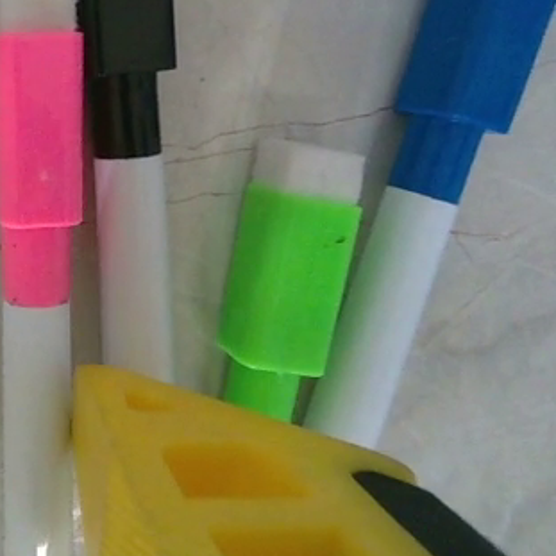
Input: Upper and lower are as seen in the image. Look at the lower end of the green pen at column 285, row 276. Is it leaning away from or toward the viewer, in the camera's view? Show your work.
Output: Ends: lower column 256, row 411; upper column 313, row 145
Axis, upper to lower (right, down, forward): x=-0.23, y=0.96, z=0.16
Result: Away
